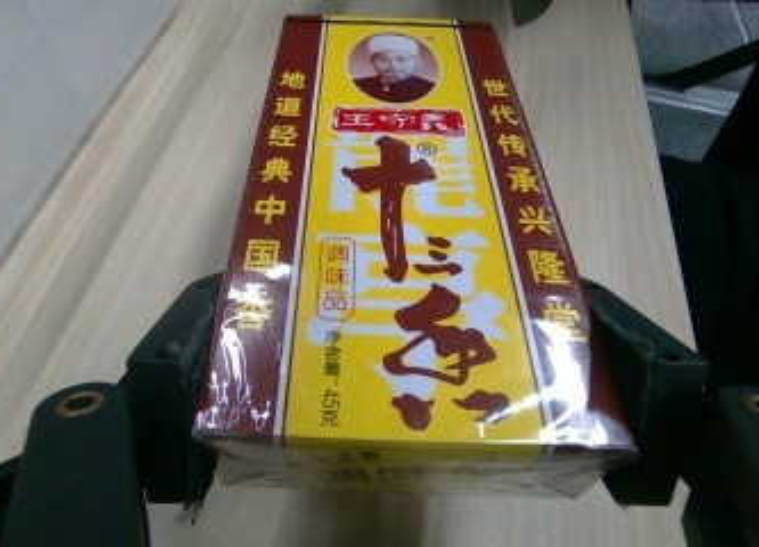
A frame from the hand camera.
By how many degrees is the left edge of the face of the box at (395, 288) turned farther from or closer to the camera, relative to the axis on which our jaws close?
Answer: 1° closer
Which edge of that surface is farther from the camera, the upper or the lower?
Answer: Upper
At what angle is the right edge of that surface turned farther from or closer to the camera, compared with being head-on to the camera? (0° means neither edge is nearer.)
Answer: 6° farther
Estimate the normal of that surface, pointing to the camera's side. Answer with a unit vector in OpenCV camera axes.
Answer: x=0.07, y=-0.58, z=-0.81
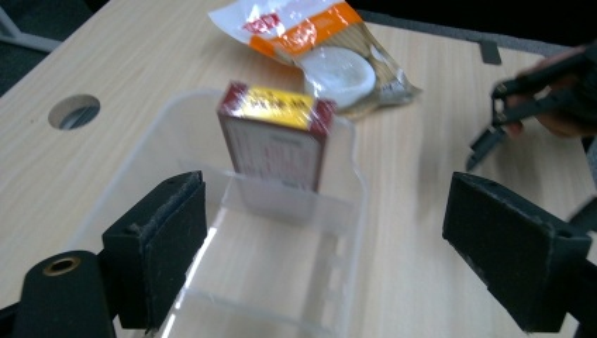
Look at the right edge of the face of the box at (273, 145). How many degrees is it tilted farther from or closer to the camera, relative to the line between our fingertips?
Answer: 13° closer
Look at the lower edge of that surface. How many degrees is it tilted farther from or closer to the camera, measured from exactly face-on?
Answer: 53° farther
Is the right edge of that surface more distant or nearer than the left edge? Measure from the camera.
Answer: Nearer
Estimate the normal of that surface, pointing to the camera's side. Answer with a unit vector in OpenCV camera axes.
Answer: x=-0.22, y=0.82, z=-0.53
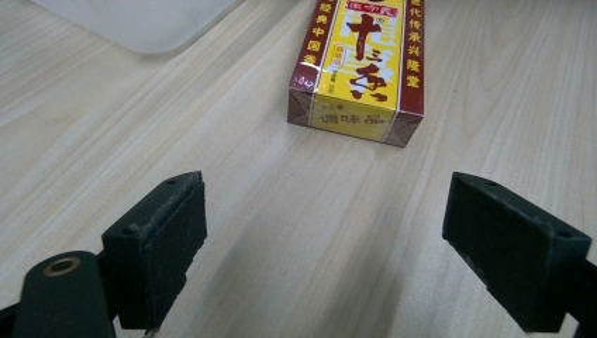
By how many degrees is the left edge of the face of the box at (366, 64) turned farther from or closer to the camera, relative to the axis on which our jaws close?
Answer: 3° closer
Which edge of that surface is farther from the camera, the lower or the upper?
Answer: Upper
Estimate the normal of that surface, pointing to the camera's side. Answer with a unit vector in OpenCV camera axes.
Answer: x=0.06, y=-0.49, z=-0.87
